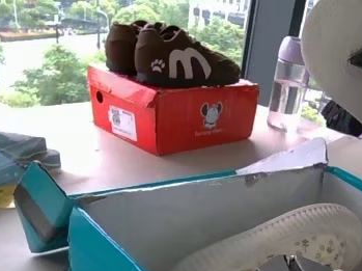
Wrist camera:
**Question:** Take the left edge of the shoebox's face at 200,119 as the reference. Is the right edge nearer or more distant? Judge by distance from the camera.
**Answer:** more distant

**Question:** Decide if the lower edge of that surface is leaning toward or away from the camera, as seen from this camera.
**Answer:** away

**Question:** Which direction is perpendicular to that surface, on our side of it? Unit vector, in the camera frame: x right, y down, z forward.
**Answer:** (0.66, 0.22, -0.72)

